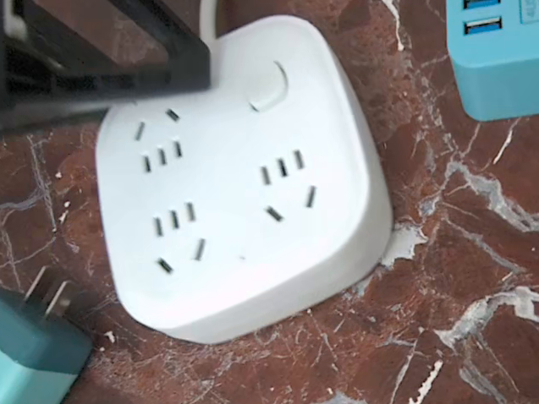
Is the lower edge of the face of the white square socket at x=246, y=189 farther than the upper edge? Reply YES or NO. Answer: NO
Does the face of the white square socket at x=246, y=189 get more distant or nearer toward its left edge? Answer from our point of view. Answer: more distant
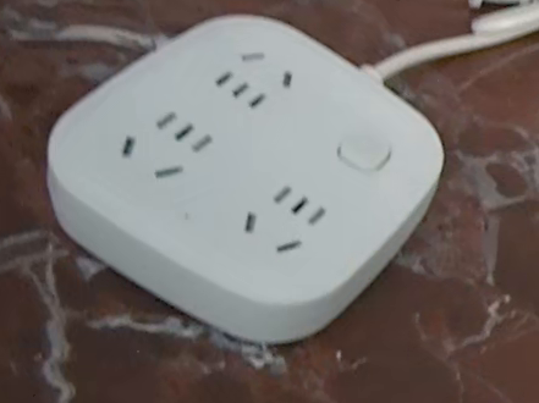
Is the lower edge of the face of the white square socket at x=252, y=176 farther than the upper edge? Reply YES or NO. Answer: NO
